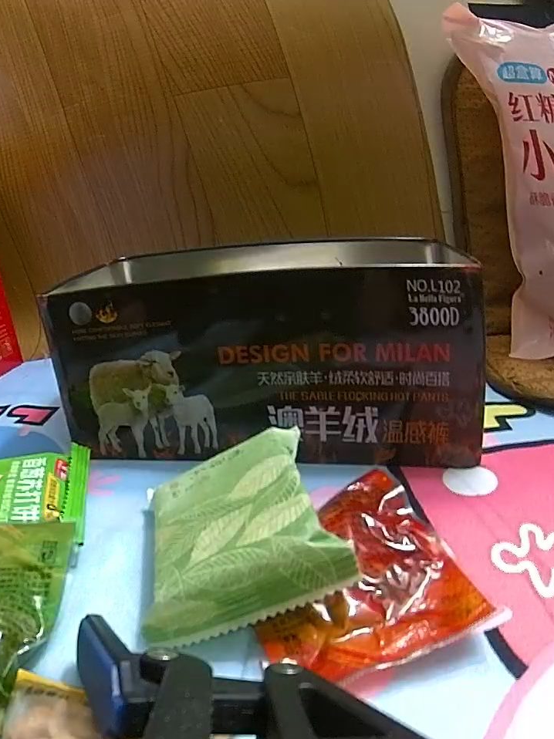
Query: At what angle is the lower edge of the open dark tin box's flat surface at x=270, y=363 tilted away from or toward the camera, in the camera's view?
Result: away from the camera by 17°
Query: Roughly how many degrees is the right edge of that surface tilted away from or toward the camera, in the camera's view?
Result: toward the camera by 6°
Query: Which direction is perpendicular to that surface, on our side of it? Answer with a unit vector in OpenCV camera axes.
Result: [-0.09, 0.30, -0.95]
